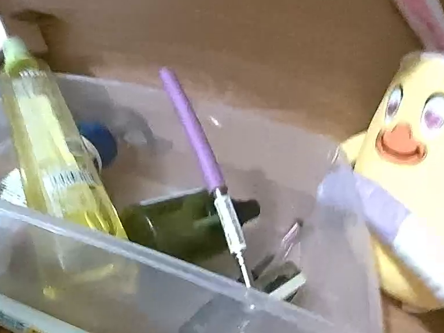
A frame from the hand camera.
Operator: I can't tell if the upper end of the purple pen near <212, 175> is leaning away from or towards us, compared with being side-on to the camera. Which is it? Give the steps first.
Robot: Ends: upper <163, 67>; lower <249, 287>
Axis, lower to upper (right, down, forward): [-0.33, -0.83, 0.45]
Result: Away from us.
